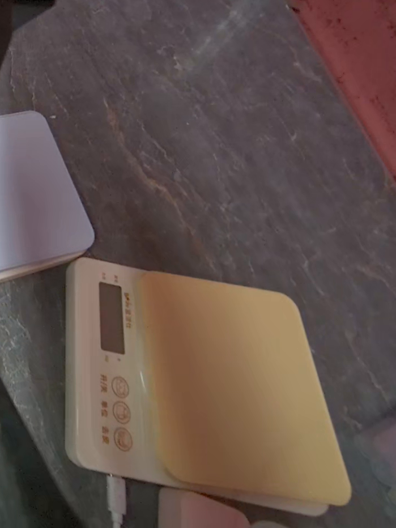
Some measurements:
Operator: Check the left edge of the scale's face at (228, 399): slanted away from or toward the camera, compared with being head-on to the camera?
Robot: Toward
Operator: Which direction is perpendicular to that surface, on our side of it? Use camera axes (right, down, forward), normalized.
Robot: x=0.61, y=-0.28, z=-0.74
